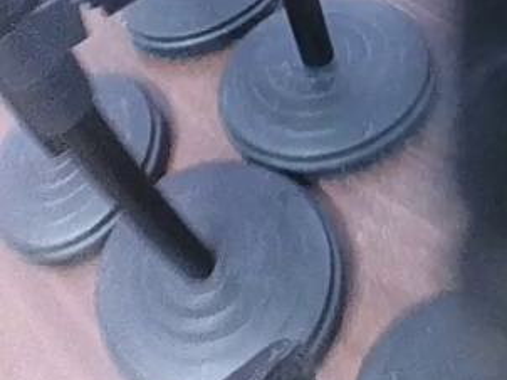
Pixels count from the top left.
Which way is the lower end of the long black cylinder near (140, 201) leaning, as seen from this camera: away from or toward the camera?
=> away from the camera
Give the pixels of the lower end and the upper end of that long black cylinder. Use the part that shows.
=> (208, 275) and (77, 123)
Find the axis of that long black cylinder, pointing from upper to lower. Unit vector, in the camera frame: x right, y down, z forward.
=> (0.35, 0.53, 0.77)
